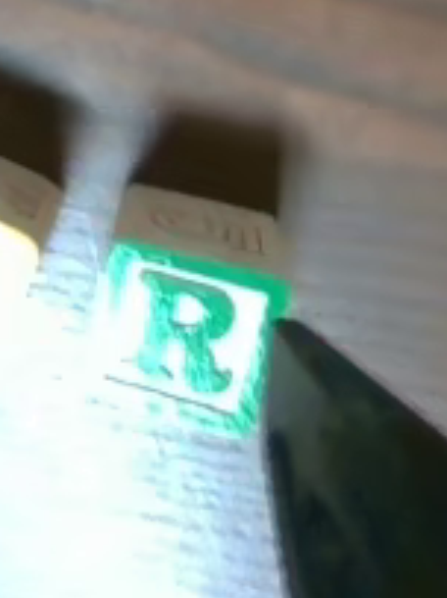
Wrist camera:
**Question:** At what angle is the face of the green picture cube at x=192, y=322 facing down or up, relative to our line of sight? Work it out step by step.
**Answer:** Normal (right, down, forward): [0.06, 0.36, -0.93]
Result: down by 23°

